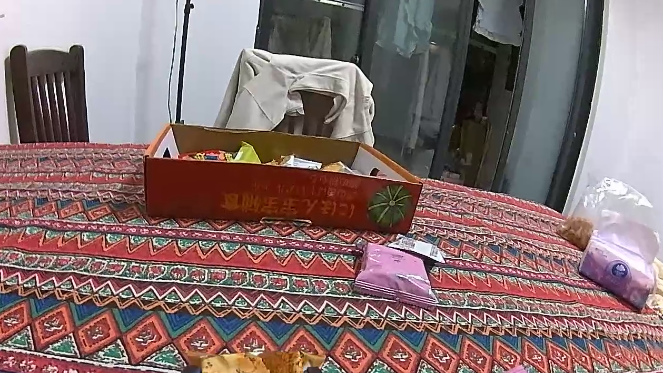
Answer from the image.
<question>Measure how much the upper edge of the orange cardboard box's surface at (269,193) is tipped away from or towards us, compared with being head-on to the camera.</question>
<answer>Towards us by 23°.</answer>
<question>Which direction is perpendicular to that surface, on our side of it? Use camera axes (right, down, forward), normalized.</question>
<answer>(0.26, 0.37, -0.89)</answer>
